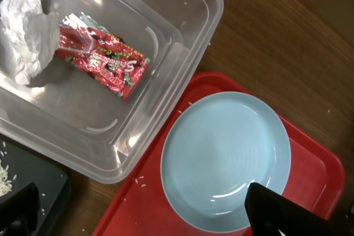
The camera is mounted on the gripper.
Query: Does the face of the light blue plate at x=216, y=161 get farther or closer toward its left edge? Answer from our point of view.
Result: closer
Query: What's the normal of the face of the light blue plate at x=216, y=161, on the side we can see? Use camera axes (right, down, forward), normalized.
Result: (0.33, 0.05, -0.94)
